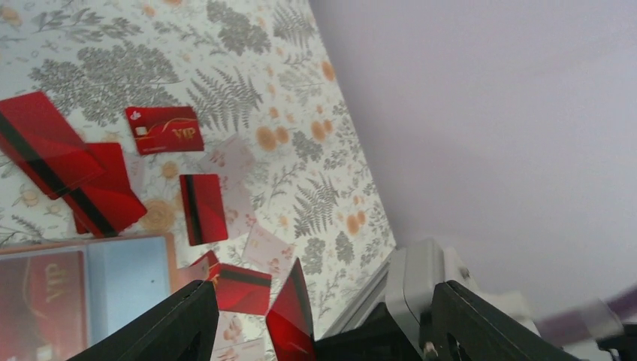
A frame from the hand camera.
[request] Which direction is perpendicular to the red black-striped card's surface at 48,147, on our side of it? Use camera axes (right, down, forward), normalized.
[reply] [0.75, -0.28, -0.60]
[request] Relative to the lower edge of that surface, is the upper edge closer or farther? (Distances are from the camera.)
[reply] Farther
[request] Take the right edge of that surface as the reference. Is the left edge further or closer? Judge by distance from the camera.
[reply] Closer
